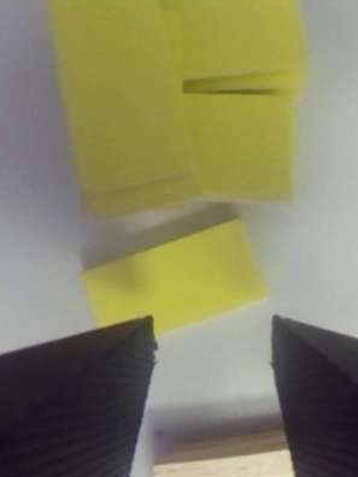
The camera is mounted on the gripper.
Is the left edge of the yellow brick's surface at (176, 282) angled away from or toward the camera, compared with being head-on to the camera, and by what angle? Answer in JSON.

{"direction": "away", "degrees": 4}

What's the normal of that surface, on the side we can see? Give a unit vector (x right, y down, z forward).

[-0.07, 0.04, -1.00]

